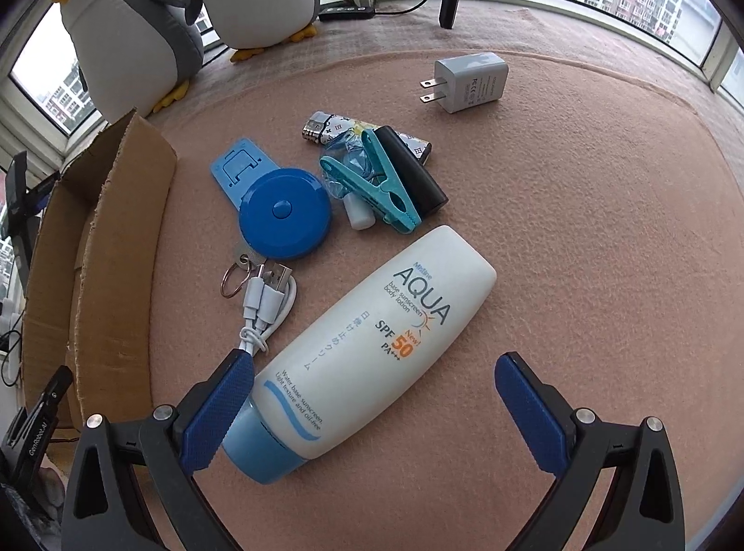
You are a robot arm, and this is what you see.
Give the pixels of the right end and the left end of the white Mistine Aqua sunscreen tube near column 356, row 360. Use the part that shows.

column 470, row 245 and column 236, row 465

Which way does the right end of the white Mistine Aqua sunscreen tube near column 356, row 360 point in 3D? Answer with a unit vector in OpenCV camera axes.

x=0.72, y=-0.67, z=0.18

